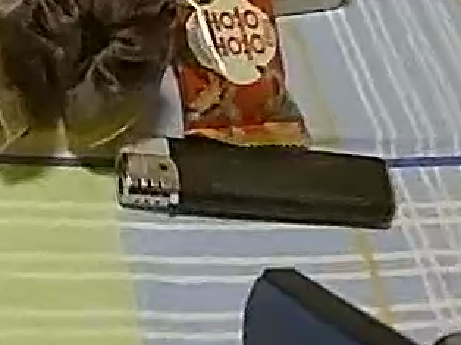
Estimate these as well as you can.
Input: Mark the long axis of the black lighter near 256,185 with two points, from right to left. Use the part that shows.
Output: 397,199 and 114,170
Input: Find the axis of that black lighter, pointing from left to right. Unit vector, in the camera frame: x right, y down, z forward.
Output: x=0.96, y=0.11, z=0.26
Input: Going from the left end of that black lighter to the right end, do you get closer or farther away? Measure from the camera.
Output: Farther away.
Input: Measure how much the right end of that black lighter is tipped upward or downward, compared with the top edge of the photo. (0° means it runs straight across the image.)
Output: 6° downward.
